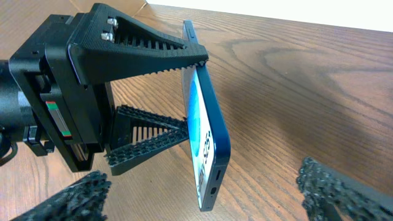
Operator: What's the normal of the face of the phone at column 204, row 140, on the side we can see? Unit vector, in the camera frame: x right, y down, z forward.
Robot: (-0.98, 0.04, -0.17)
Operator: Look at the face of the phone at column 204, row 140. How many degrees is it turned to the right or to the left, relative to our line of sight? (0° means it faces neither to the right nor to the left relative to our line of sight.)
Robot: to the left by 78°
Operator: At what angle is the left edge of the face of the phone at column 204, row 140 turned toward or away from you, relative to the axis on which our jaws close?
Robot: away from me by 80°
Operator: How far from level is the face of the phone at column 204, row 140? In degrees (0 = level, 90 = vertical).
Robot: 59°
